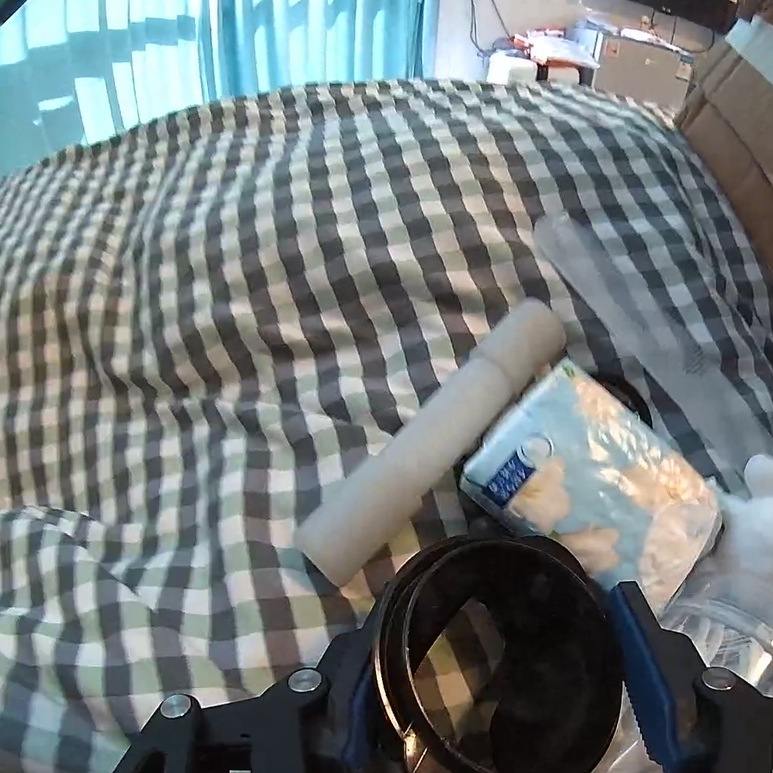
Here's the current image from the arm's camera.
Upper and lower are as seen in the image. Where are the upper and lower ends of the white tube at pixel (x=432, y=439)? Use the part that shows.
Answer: (x=552, y=312) and (x=318, y=570)
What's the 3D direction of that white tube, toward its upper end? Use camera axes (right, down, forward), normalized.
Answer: (0.66, -0.63, 0.41)
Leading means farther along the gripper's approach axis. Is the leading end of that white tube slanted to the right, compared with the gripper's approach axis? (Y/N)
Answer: Y
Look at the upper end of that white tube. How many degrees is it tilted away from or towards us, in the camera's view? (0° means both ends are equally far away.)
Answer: away from us by 27 degrees
